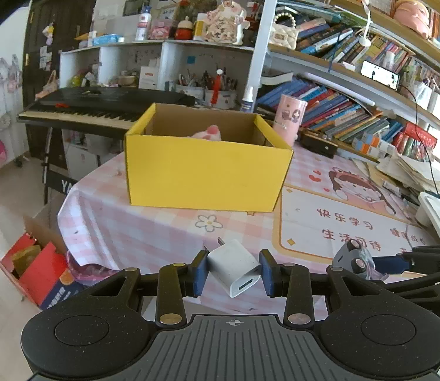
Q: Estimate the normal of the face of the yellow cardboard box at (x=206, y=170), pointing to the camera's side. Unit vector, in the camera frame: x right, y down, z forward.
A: x=0.10, y=0.57, z=-0.81
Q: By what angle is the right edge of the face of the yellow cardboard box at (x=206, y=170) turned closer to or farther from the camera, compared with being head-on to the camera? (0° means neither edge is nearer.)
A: 3° farther
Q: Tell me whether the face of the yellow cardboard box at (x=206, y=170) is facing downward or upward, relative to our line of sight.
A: down
